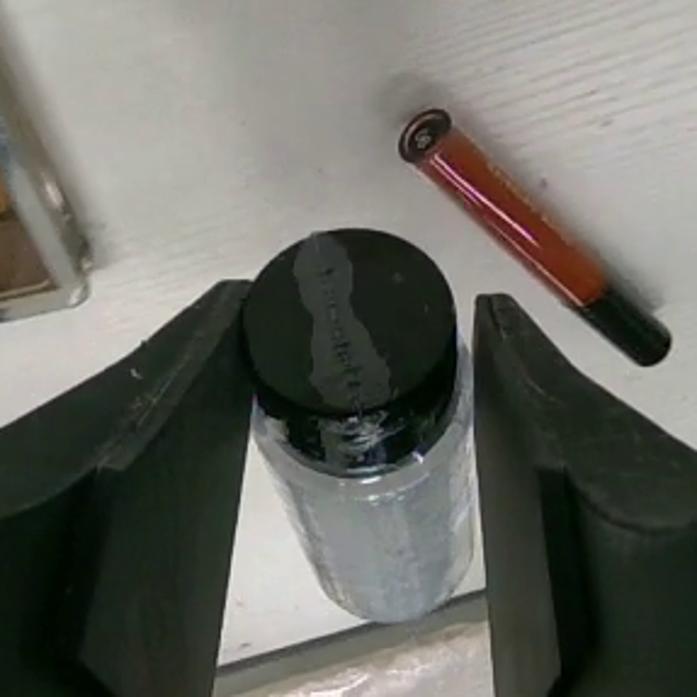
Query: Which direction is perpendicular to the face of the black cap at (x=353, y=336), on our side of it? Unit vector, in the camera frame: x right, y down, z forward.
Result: (-0.09, -0.50, -0.86)
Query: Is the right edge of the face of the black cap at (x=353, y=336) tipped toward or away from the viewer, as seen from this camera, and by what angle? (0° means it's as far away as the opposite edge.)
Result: toward by 6 degrees
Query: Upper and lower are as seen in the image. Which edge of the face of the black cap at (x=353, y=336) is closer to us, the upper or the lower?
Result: lower
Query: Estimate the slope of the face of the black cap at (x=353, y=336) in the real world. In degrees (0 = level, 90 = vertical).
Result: 82 degrees
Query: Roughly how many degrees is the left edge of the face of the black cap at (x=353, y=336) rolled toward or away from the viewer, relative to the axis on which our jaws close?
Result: away by 3 degrees
